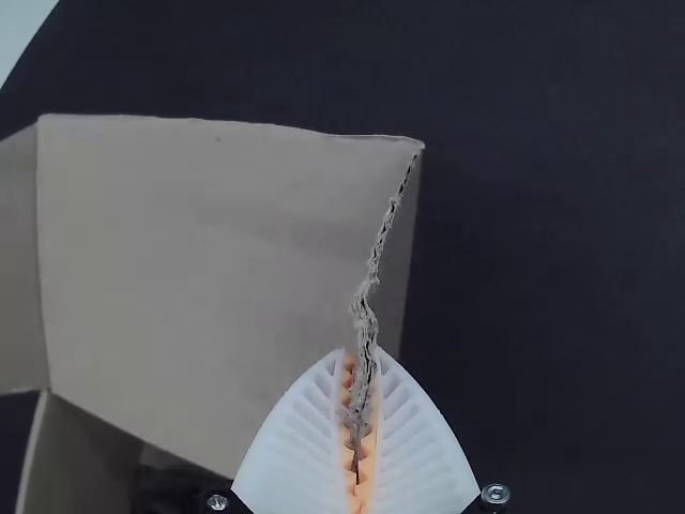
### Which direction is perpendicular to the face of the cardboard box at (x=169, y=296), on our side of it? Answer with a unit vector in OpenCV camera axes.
(-0.36, -0.03, -0.93)

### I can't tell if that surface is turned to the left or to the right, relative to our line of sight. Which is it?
Left

